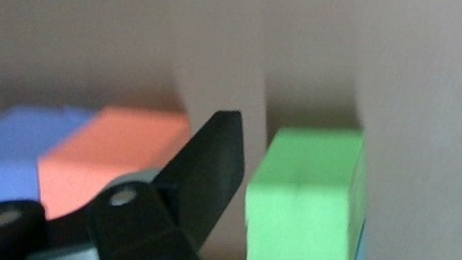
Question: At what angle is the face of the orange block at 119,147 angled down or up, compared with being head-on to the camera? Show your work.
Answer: Normal (right, down, forward): (-0.05, -0.85, -0.53)
Result: 58 deg up

